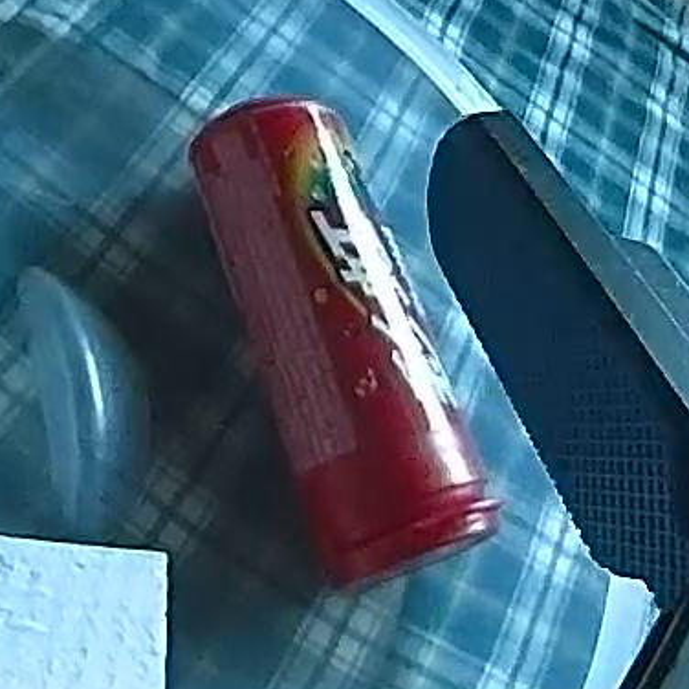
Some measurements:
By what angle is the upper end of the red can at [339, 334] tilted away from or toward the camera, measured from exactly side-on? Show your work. Ends: upper [253, 98]; lower [419, 568]
Axis, lower to upper (right, down, forward): [-0.34, -0.90, 0.26]
Result: 17° away
